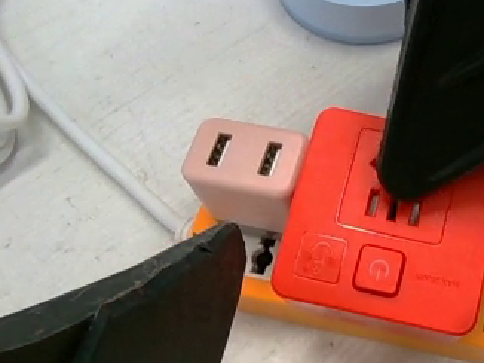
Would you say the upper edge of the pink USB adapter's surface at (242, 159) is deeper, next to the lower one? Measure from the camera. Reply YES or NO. YES
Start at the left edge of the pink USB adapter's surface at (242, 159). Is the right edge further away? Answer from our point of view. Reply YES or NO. NO
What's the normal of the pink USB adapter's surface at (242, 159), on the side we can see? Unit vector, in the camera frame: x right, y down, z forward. x=-0.30, y=-0.44, z=-0.85
